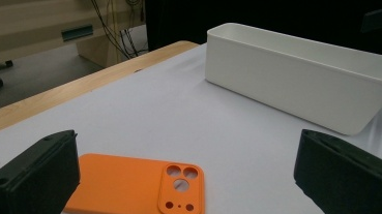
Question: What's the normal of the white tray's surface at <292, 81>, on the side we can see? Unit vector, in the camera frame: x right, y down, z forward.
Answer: [-0.59, 0.45, -0.67]

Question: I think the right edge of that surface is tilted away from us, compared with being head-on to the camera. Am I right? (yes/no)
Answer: no

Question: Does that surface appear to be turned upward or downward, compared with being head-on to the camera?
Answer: down

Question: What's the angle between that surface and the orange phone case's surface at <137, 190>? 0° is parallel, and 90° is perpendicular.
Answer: 88°

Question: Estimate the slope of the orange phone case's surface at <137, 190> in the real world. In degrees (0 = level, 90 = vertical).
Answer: 1°

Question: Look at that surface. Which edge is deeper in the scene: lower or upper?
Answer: upper

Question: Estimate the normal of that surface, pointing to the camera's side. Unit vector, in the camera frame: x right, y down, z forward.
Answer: [0.08, -0.82, -0.57]

